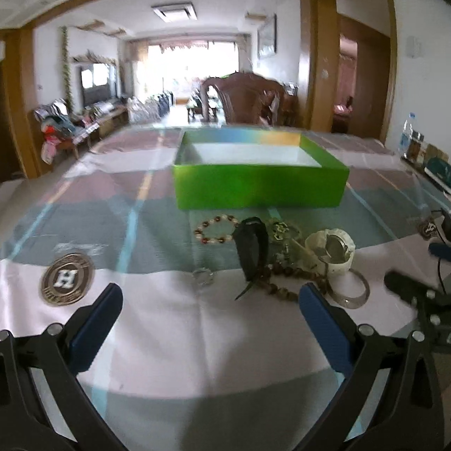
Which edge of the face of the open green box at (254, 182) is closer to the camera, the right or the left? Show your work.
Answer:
Normal (right, down, forward): x=0.11, y=0.66, z=-0.74
Result: The left edge
